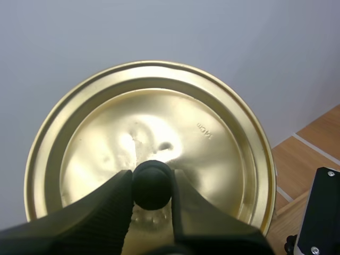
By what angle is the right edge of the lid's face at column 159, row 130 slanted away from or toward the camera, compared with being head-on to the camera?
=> 5° toward
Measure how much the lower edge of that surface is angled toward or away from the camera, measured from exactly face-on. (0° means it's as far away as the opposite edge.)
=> 4° toward
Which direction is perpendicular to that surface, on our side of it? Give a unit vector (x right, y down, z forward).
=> [-0.03, -0.08, -1.00]
